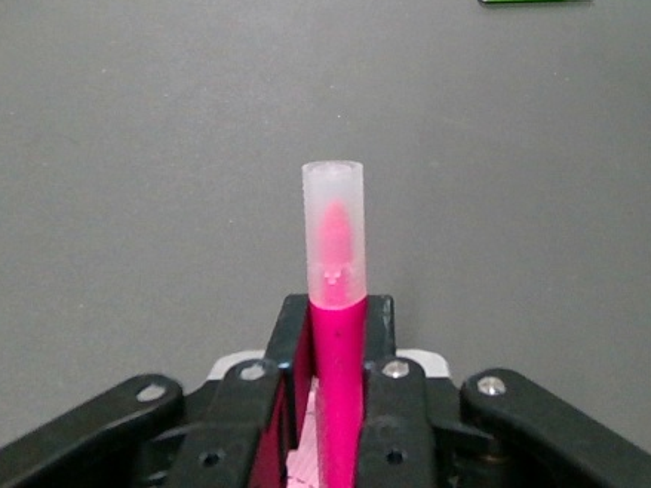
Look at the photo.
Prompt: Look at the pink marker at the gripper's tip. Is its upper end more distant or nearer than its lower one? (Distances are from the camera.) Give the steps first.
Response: Ends: upper column 331, row 161; lower column 343, row 487
Axis, lower to upper (right, down, forward): x=-0.04, y=-0.95, z=-0.31
Result: nearer

